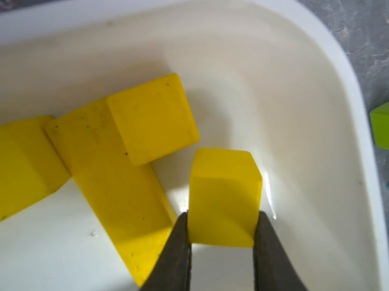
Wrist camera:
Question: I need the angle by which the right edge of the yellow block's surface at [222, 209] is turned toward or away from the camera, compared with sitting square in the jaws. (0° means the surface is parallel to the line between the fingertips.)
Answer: 0°

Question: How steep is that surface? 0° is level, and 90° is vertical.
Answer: 16°

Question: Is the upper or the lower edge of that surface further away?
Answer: lower

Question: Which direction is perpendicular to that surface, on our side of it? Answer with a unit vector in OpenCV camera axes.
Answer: [-0.10, 0.38, -0.92]

